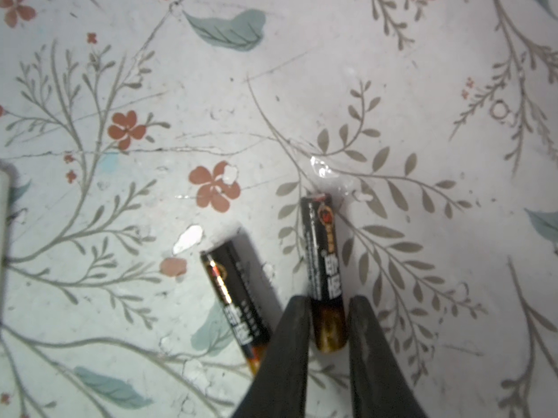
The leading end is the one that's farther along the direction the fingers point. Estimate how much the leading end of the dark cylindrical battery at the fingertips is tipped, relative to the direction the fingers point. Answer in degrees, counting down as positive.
-64

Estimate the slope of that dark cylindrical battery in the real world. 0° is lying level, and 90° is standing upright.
1°

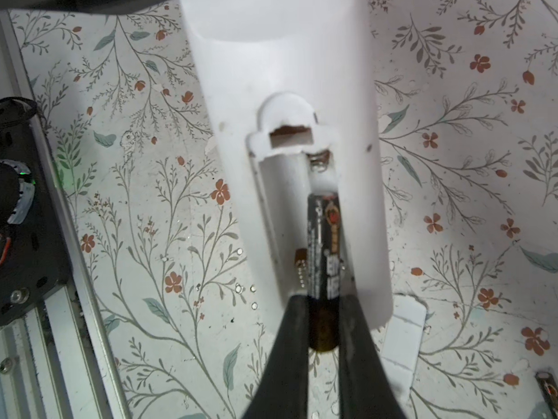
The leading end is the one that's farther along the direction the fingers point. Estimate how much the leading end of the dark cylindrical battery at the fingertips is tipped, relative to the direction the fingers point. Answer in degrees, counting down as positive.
-62

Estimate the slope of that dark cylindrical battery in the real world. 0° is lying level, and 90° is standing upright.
16°

